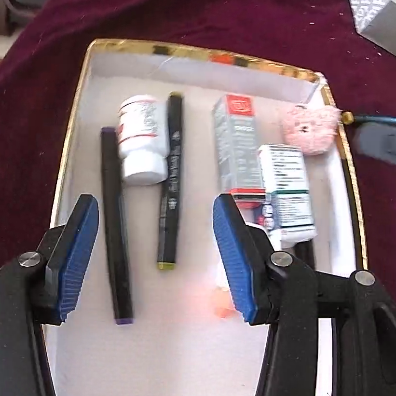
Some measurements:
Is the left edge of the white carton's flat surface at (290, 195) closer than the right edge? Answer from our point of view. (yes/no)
Yes.
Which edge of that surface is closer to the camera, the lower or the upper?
The lower edge.
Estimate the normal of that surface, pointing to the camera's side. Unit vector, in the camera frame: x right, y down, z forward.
x=0.27, y=-0.28, z=-0.92
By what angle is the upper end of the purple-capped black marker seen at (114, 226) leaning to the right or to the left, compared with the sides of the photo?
To the left by 4 deg.
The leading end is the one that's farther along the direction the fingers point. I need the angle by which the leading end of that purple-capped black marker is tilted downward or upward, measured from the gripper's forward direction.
Upward by 46 deg.
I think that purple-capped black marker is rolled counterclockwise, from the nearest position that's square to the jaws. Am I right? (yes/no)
Yes.
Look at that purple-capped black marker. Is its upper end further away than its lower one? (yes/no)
Yes.
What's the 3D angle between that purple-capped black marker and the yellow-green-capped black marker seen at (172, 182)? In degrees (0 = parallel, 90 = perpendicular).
11 deg.
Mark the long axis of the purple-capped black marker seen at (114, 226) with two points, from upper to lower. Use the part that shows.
(108, 127) and (123, 324)
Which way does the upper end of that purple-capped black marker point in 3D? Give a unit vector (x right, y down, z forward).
x=-0.16, y=-0.96, z=0.24
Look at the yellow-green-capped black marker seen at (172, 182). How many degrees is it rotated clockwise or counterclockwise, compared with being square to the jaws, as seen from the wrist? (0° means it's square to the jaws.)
Clockwise by 7 deg.
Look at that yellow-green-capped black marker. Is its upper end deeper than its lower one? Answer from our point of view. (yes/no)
Yes.
